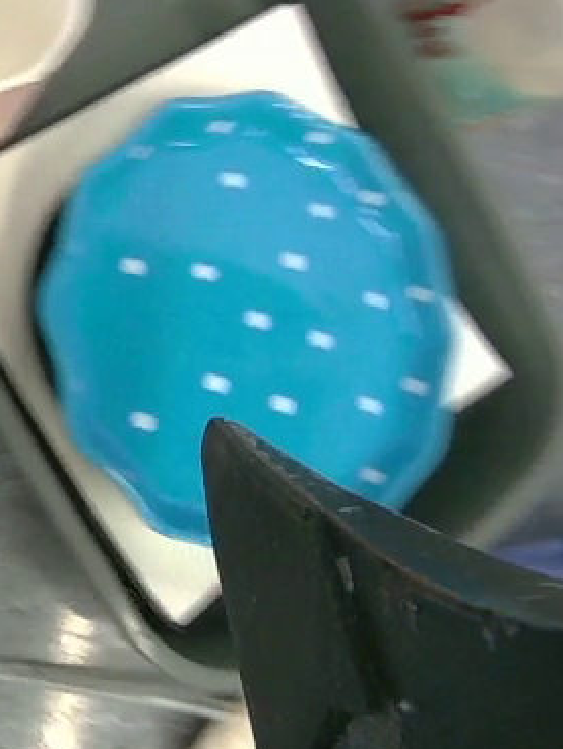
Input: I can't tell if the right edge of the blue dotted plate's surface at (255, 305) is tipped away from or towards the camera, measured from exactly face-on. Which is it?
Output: away
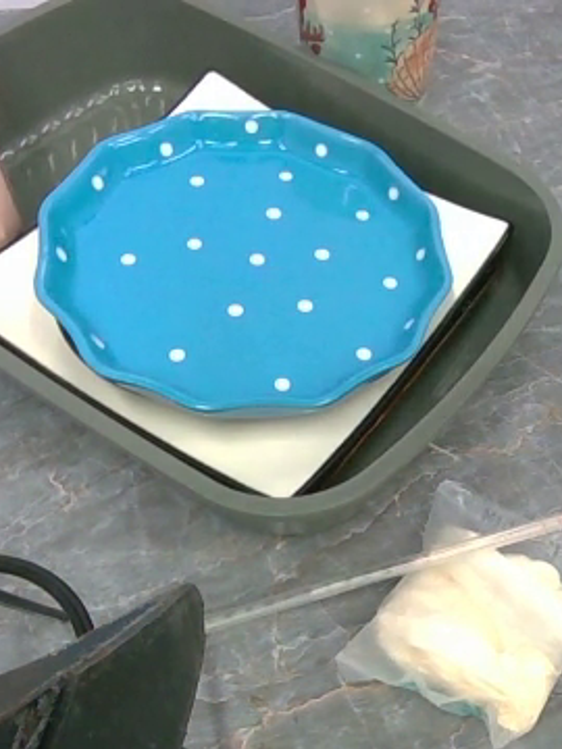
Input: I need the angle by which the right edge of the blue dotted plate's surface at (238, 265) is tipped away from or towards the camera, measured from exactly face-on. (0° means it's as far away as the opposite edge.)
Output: towards by 2 degrees
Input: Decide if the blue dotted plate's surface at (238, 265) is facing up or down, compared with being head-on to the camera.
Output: up
